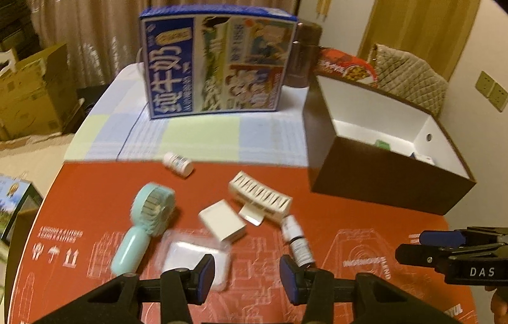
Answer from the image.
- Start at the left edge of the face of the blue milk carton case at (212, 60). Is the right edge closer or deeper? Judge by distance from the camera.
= deeper
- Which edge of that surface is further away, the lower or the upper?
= lower
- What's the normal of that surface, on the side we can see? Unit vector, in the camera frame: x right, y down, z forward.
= (0.26, 0.71, -0.65)
